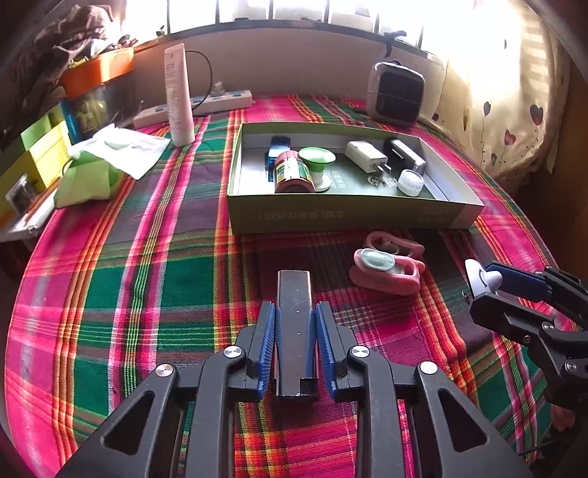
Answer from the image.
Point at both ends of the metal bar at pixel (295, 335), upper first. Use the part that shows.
(294, 270) and (296, 399)
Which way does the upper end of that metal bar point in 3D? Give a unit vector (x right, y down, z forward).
(-0.01, -0.76, 0.65)
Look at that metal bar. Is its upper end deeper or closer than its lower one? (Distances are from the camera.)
Deeper
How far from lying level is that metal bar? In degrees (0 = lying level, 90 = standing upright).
1 degree
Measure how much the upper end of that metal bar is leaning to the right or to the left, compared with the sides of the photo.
1 degree left
